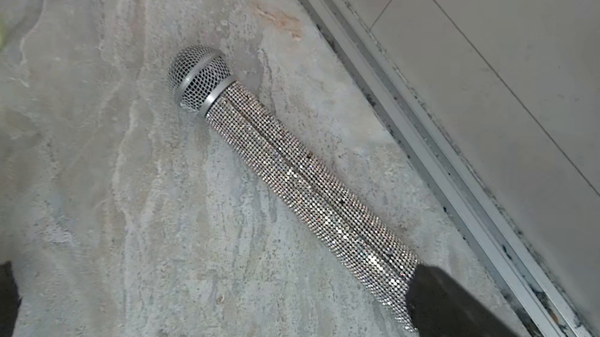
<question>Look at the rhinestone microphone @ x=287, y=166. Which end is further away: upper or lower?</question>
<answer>lower</answer>
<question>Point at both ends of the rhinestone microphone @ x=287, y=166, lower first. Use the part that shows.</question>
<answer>x=424, y=311 and x=179, y=52</answer>
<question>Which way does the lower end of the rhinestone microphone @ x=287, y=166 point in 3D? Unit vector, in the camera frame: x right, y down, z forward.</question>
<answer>x=0.71, y=0.69, z=0.16</answer>
